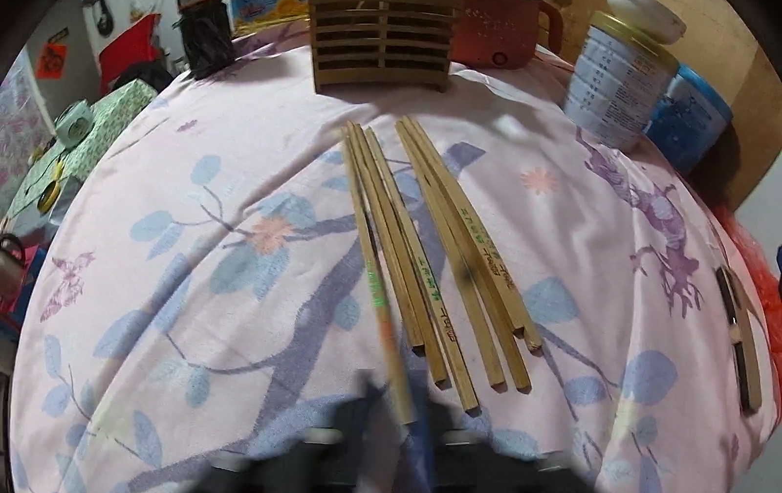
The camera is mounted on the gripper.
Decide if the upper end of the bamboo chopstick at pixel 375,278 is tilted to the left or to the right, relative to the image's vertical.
left
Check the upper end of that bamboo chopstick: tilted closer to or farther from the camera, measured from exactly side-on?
farther
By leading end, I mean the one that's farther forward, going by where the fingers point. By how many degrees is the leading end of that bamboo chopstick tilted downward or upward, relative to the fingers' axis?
49° up
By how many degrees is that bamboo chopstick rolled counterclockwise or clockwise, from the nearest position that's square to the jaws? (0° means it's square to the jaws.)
16° CCW
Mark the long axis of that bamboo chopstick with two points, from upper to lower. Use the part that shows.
344,133 and 408,423
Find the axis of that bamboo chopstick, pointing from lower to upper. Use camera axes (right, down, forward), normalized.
[-0.21, -0.79, 0.58]
